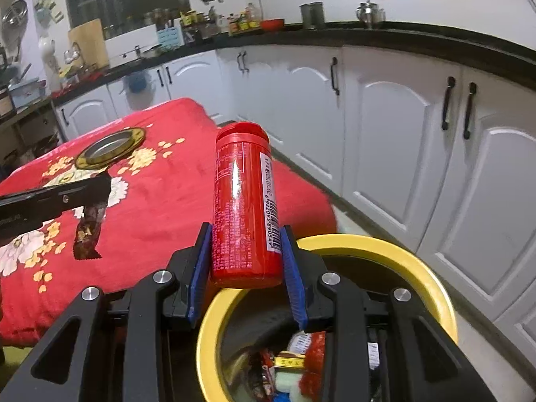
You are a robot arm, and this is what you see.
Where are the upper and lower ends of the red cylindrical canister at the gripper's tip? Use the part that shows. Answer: column 240, row 122 and column 249, row 289
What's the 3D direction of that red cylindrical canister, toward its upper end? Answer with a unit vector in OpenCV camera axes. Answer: (-0.09, -0.87, 0.48)
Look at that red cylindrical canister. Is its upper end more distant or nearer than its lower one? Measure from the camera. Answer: more distant
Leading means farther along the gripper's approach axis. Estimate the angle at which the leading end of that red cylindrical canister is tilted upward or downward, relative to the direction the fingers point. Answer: upward by 39°
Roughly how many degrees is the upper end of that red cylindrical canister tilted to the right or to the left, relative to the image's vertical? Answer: to the left by 3°
